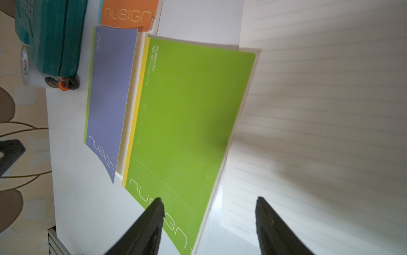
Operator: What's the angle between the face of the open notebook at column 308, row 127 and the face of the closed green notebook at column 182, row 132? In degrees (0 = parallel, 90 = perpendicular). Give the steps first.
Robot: Normal (right, down, forward): (-0.49, 0.06, -0.87)
Other normal: (-0.49, 0.06, -0.87)
Result: 0 deg
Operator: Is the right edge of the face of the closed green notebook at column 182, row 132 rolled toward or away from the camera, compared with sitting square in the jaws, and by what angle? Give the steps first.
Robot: Normal (right, down, forward): (-0.49, 0.06, -0.87)
Line between the fingertips: (1.00, 0.01, -0.01)
Result: 29 deg toward
